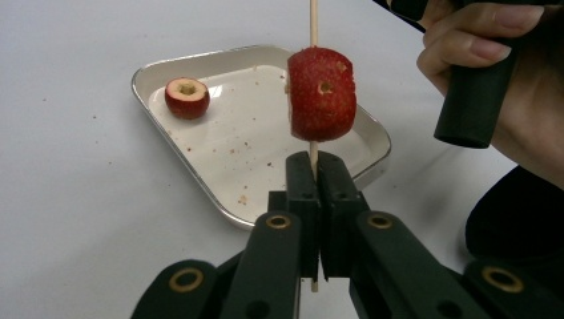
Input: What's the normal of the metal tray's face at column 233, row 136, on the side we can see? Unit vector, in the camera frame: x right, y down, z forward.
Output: x=0.27, y=-0.64, z=-0.72
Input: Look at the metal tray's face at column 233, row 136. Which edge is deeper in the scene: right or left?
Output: right
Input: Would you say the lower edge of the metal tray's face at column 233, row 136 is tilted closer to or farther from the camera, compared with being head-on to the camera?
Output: closer
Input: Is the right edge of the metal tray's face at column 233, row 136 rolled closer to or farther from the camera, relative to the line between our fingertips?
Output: farther
